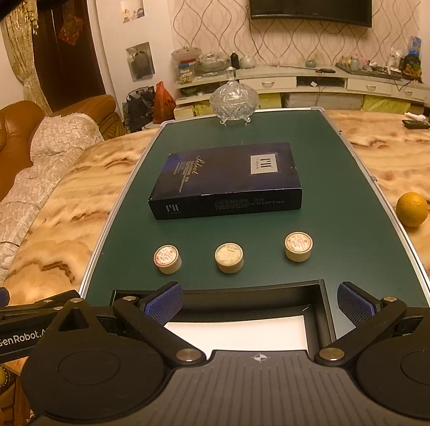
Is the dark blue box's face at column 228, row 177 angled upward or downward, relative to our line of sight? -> up
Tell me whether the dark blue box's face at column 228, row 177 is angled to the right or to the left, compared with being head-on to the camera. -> left
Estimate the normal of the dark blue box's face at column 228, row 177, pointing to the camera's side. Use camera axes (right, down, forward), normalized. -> (-0.18, -0.71, -0.68)
